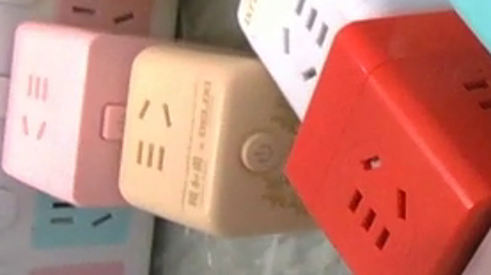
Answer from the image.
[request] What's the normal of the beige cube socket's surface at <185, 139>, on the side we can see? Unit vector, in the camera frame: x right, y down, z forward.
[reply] x=-0.83, y=-0.02, z=-0.56
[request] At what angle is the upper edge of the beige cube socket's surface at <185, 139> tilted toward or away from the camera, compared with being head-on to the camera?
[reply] away from the camera by 3 degrees
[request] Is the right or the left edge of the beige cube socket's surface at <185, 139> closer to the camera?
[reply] the right edge
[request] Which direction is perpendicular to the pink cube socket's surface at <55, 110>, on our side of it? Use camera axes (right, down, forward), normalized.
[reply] x=-0.85, y=-0.02, z=-0.53
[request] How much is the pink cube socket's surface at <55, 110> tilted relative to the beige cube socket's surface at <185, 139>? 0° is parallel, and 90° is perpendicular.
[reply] 2 degrees
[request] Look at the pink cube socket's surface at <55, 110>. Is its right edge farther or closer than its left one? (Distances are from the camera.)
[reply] closer
